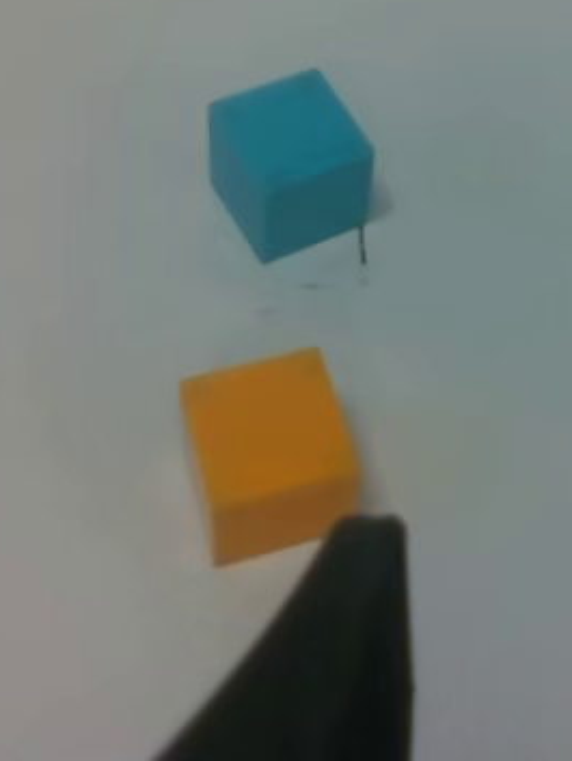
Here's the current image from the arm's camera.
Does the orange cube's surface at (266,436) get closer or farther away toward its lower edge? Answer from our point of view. Closer
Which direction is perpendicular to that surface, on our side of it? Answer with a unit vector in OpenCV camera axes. x=0.02, y=-0.50, z=-0.87
